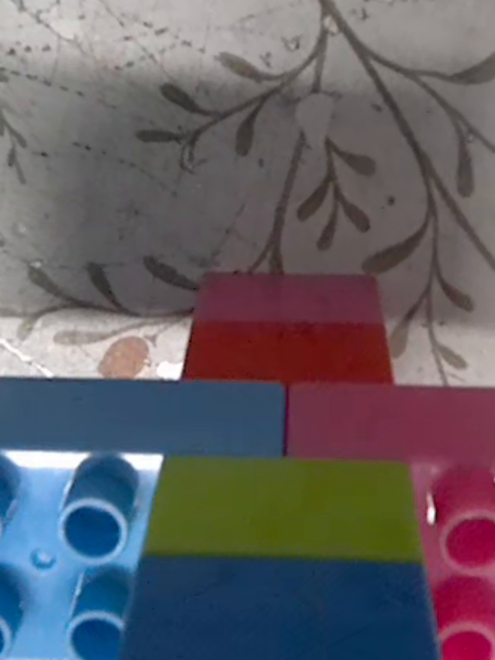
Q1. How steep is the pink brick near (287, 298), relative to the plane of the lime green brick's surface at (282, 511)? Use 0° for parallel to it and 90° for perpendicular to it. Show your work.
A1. Ends: right (383, 299); left (192, 297)
Axis, left to right (right, down, forward): [1.00, 0.01, -0.06]
Other normal: [0.02, -0.91, -0.41]
Result: 2°.

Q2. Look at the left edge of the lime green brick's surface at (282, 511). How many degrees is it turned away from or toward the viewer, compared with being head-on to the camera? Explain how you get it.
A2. Normal (right, down, forward): [0.02, -0.91, -0.41]
Result: 3° toward the viewer.

